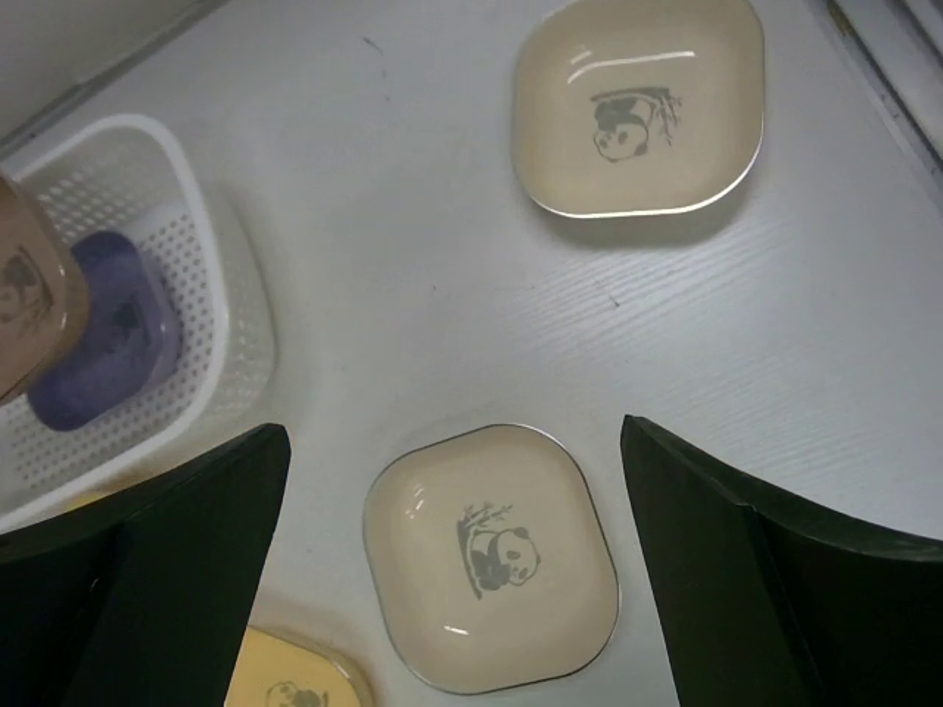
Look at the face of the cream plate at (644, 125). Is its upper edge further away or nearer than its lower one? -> Further away.
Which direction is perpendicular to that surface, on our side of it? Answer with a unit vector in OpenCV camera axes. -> (-0.32, -0.11, -0.94)
